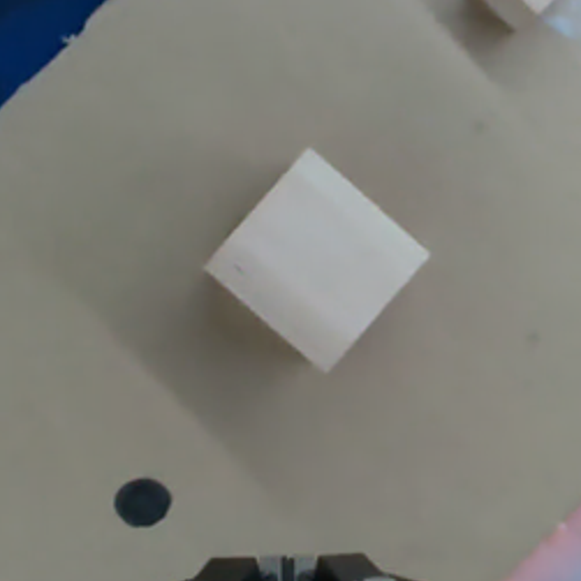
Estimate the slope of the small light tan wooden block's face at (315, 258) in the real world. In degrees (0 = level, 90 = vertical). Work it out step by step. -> Normal (right, down, forward): (0.06, 0.03, -1.00)
Up: (0.07, 0.02, -1.00)
Result: 1°.
